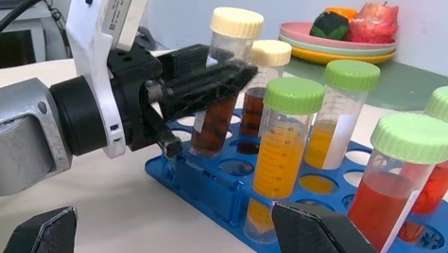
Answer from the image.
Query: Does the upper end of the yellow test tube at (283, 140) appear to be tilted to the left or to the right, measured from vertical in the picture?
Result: To the right.
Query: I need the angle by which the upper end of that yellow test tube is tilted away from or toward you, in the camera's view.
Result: 26 degrees toward me.
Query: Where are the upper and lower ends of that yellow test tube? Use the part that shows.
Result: (298, 78) and (270, 198)
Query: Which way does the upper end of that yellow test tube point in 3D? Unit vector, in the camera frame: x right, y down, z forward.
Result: (0.09, -0.91, -0.41)
